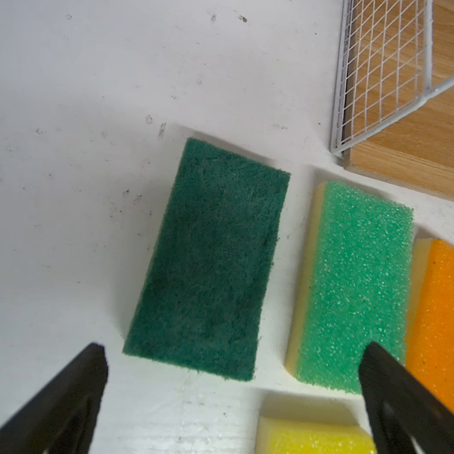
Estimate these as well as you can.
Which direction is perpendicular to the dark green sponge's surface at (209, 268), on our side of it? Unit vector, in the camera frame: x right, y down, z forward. [0.25, -0.10, -0.96]
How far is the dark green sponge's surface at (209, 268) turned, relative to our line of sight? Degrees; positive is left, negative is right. -11
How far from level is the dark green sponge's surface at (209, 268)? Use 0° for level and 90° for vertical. 2°.
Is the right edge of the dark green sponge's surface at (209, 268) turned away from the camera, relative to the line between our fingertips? Yes.
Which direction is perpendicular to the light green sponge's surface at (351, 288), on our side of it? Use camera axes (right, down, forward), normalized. [0.25, -0.08, -0.96]
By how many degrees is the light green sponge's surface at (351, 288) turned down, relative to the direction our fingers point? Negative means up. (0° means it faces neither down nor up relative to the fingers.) -38
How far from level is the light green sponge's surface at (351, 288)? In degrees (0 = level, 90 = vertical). 2°.
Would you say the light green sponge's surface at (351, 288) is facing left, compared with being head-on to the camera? No.
